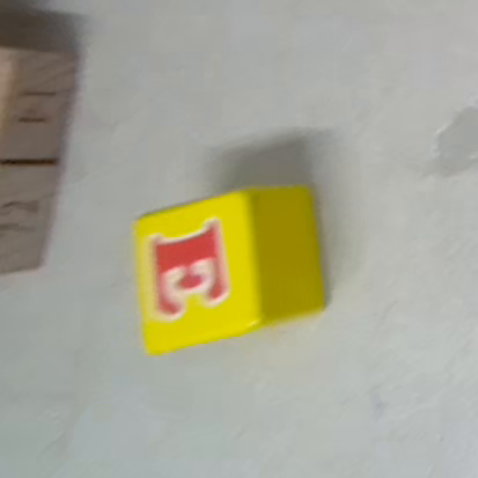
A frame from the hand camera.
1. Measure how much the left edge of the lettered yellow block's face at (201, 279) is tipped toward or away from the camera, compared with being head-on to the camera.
46° away
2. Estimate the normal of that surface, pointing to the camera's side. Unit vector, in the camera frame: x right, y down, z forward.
x=-0.70, y=0.04, z=-0.71
